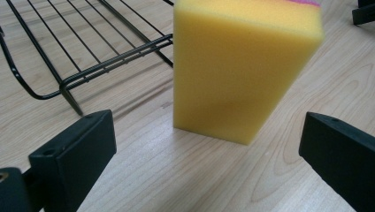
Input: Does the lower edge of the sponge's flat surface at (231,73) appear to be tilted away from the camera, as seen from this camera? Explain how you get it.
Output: Normal (right, down, forward): (-0.22, 0.78, -0.58)
Result: yes
